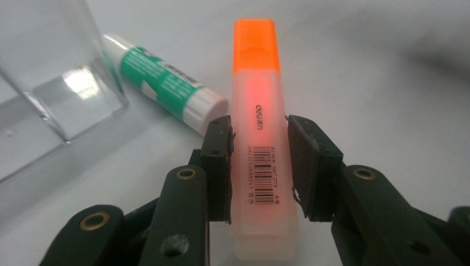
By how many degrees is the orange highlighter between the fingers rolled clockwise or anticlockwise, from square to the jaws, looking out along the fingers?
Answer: Anticlockwise by 1°.
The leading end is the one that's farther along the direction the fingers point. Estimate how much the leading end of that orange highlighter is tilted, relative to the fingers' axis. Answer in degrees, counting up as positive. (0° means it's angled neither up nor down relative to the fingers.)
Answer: 47
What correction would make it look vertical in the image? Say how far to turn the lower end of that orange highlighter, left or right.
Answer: Turn it left by 3°.
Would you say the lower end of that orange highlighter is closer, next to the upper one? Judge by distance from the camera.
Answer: Yes.
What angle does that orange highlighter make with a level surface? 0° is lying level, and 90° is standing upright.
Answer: 10°.
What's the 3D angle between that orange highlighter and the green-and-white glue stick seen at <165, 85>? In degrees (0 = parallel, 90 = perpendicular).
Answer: 51°.
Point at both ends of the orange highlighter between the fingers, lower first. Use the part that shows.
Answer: <267, 259> and <252, 18>
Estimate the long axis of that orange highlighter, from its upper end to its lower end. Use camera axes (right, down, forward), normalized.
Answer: [0.01, 0.90, -0.44]
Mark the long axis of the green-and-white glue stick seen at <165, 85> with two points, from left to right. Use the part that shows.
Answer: <102, 40> and <219, 122>
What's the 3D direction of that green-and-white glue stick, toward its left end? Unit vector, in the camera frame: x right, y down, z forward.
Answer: [-0.78, -0.54, 0.31]
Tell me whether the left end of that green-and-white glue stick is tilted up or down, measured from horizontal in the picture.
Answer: Up.
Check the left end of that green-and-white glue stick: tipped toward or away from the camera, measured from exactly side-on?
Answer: Away.
